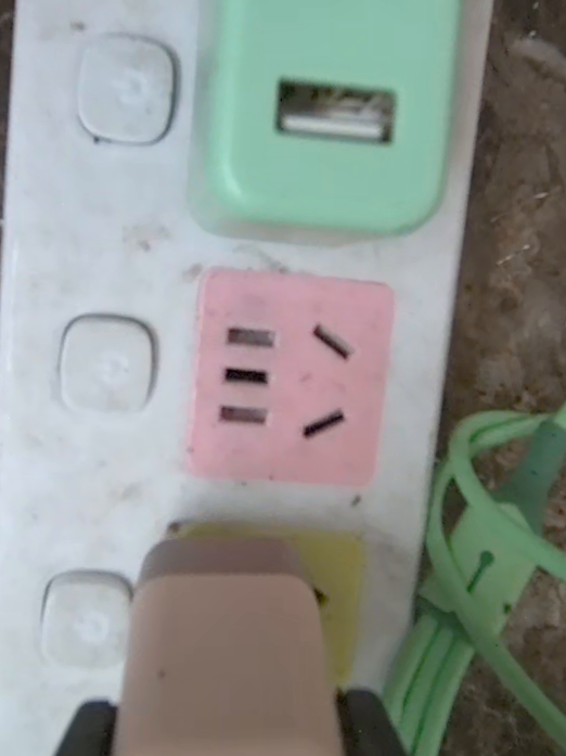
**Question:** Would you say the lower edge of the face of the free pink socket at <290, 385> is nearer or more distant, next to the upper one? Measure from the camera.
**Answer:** More distant.

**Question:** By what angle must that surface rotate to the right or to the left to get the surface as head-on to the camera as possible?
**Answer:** Turn it 11 degrees left.

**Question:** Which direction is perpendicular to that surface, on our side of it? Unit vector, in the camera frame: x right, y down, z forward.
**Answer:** x=0.18, y=0.20, z=-0.96

